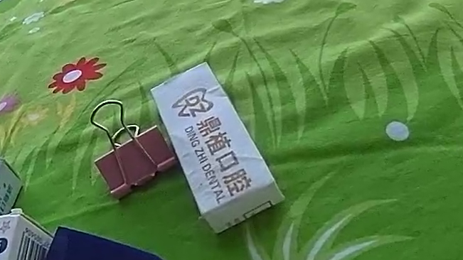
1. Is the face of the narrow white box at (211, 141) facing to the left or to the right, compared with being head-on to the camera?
Left.
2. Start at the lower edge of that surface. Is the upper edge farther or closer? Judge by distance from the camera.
Farther.
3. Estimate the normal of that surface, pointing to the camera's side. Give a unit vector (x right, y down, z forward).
x=-0.28, y=-0.60, z=-0.75
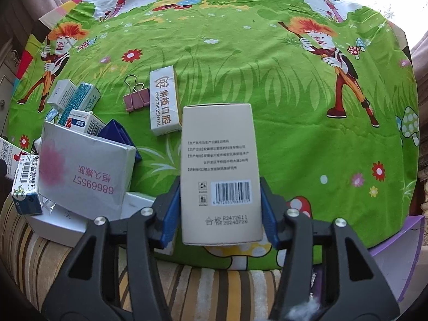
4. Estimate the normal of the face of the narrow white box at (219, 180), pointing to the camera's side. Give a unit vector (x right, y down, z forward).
x=-0.06, y=-0.23, z=-0.97
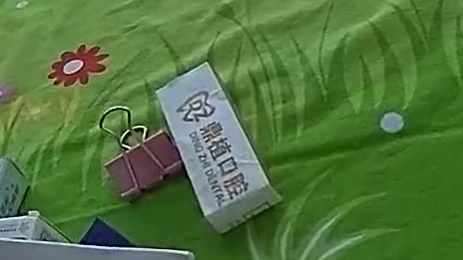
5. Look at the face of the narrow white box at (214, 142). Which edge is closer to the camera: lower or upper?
Lower.
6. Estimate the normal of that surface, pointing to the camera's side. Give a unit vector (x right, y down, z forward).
x=-0.37, y=-0.53, z=-0.76
